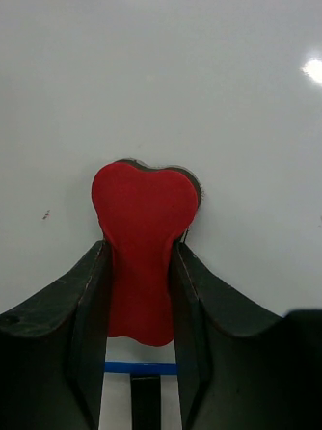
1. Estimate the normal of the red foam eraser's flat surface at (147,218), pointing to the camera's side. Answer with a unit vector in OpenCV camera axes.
x=-0.04, y=0.14, z=-0.99
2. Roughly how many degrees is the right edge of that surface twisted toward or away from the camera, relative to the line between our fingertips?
5° toward
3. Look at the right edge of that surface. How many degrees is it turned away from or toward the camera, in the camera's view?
4° toward
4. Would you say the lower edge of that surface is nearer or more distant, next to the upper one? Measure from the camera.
more distant
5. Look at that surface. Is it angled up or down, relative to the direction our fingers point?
up
